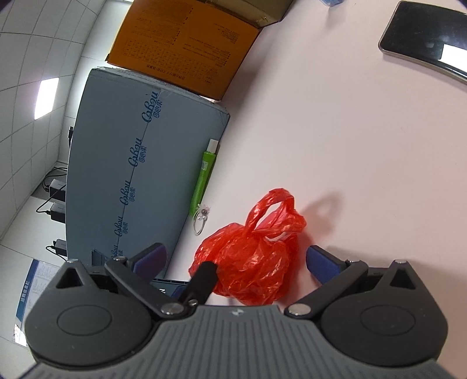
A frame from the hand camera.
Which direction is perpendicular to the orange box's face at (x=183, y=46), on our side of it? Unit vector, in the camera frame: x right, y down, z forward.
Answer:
x=0.20, y=0.61, z=-0.77
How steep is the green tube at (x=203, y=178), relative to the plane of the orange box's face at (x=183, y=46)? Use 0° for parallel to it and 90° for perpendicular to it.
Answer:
20°
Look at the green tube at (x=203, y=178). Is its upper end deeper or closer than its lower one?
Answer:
Closer
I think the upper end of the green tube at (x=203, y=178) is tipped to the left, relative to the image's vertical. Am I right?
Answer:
No
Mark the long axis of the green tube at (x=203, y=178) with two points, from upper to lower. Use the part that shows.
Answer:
(x=215, y=140) and (x=191, y=216)
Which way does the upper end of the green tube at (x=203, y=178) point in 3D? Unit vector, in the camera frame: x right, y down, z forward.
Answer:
x=0.32, y=-0.93, z=-0.21
